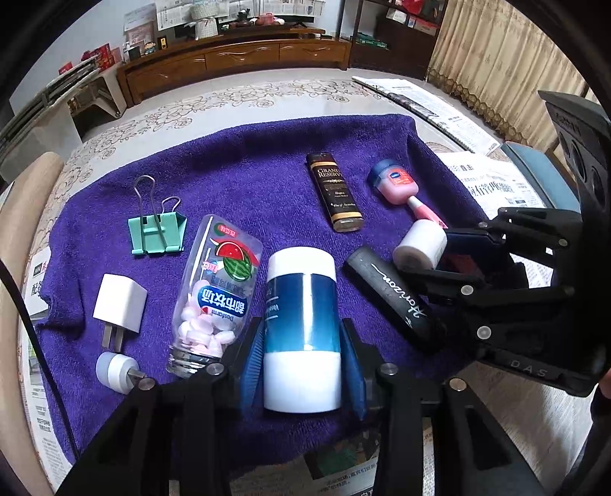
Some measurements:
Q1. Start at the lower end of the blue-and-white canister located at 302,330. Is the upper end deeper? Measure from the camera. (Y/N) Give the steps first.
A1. Ends: upper 301,247; lower 303,413
Axis, lower to upper (right, down, forward): (-0.01, -0.85, 0.52)
Result: Y

